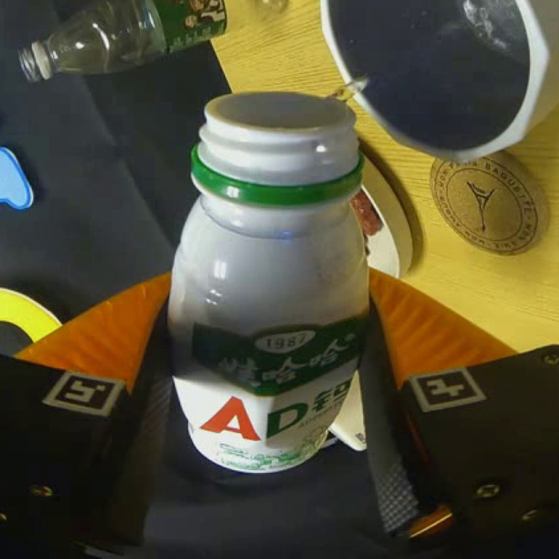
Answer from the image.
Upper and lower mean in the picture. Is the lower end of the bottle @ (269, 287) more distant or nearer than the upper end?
More distant.
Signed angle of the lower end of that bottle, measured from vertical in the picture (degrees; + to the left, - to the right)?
4
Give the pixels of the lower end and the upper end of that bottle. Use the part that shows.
(257, 472) and (280, 92)
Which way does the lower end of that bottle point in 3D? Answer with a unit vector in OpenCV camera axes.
[-0.05, 0.88, 0.47]
